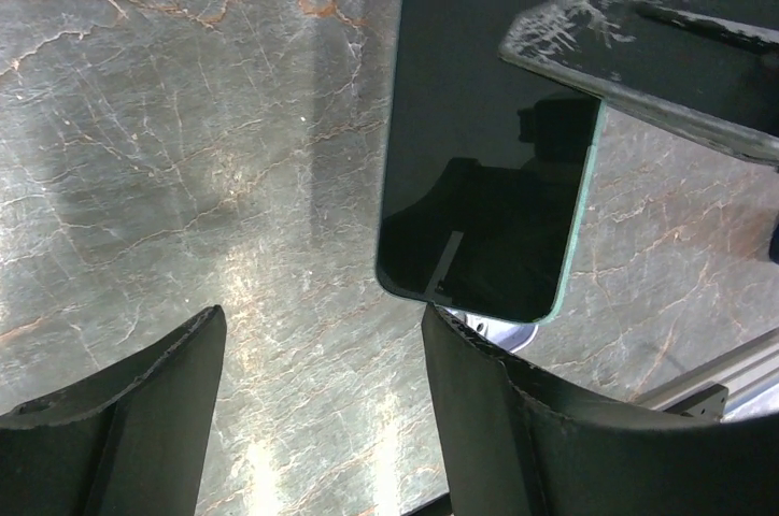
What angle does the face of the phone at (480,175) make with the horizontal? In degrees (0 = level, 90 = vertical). 53 degrees
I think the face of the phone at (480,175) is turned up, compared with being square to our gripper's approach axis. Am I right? Yes
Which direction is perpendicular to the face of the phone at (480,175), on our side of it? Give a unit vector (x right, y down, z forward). [-0.31, 0.19, -0.93]
